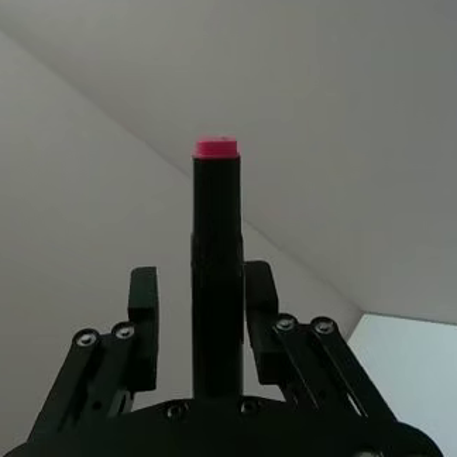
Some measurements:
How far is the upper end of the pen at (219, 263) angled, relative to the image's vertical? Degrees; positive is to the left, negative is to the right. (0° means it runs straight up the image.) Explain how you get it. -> Ends: upper (214, 140); lower (224, 398)
Result: 2
